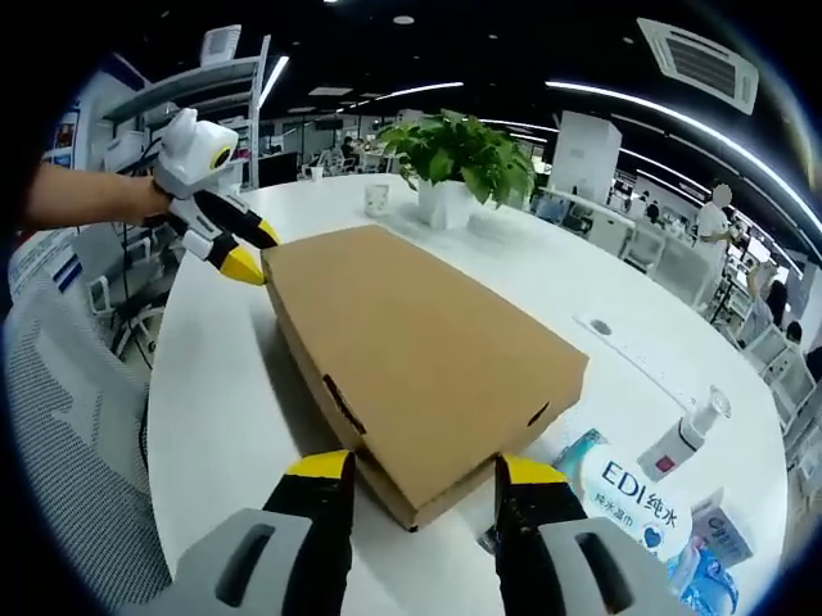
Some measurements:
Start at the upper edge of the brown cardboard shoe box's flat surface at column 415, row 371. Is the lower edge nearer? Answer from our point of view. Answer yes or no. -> yes
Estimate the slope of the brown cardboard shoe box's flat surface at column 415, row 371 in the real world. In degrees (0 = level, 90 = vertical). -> 3 degrees
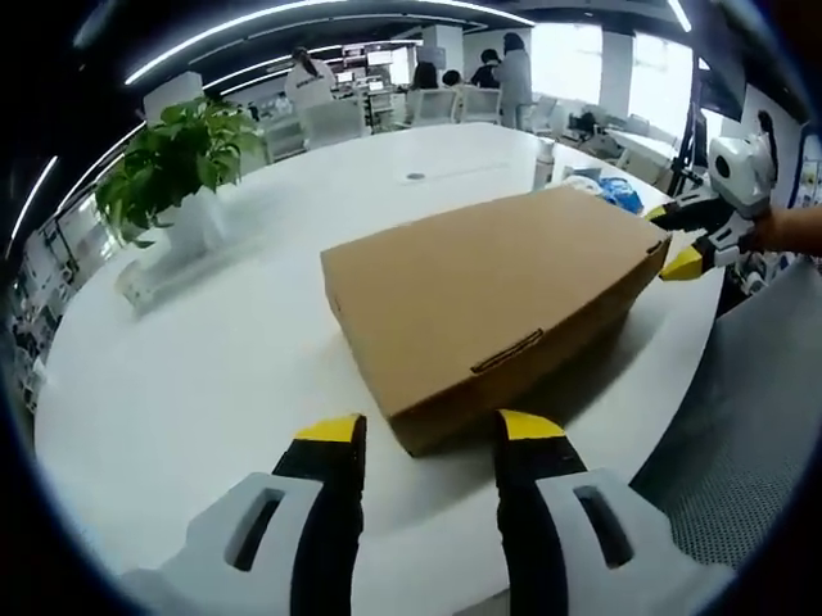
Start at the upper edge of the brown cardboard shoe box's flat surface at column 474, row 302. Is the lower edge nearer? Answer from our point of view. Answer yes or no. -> yes
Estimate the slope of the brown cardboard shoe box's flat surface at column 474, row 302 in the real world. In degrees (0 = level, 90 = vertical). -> 4 degrees
